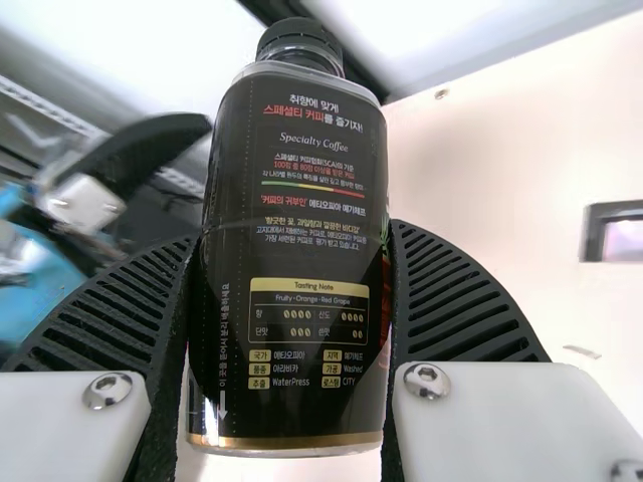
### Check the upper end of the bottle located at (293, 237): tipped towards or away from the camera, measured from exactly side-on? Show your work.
Ends: upper (302, 18); lower (285, 456)
Axis, lower to upper (right, down, forward): [0.02, -0.97, 0.23]
Result: away from the camera

